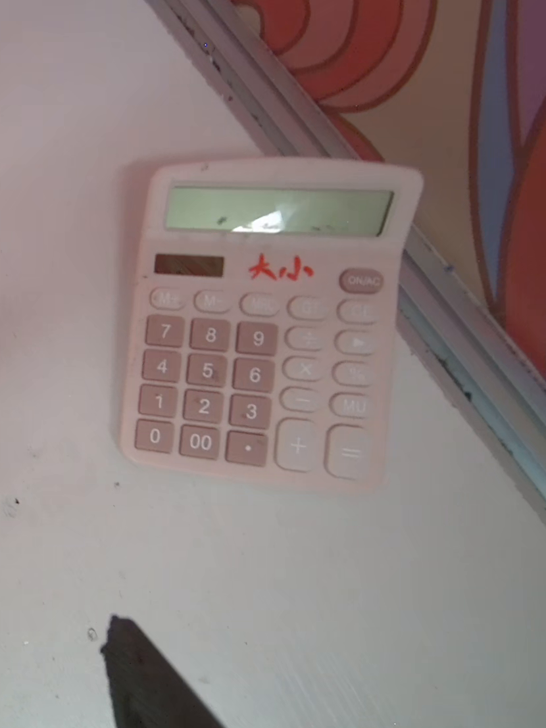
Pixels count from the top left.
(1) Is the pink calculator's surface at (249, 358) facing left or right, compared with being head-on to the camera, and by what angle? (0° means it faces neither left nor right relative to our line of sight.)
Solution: Right by 19 degrees
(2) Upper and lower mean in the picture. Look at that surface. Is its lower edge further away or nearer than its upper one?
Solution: Nearer
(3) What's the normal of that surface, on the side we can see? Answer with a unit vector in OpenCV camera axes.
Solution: x=0.36, y=-0.12, z=-0.92
